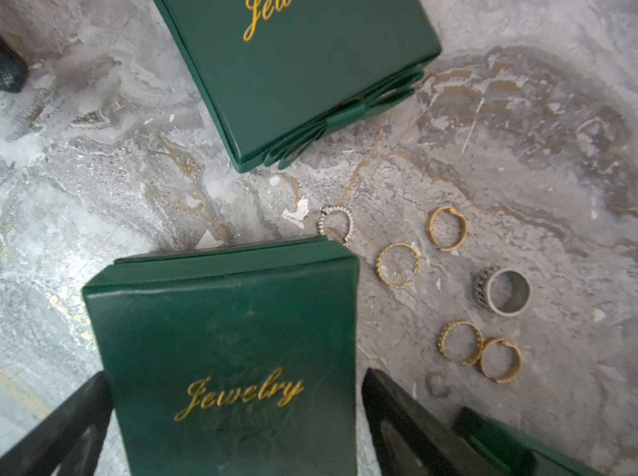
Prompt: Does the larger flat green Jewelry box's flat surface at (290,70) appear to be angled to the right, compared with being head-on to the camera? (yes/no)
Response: Yes.

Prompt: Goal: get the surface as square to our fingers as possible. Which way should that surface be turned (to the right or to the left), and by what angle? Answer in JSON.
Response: {"turn": "none", "degrees": 0}

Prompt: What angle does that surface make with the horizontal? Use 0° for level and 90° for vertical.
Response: 0 deg.

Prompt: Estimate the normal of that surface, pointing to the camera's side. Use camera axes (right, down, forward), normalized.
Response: x=0.28, y=0.01, z=-0.96

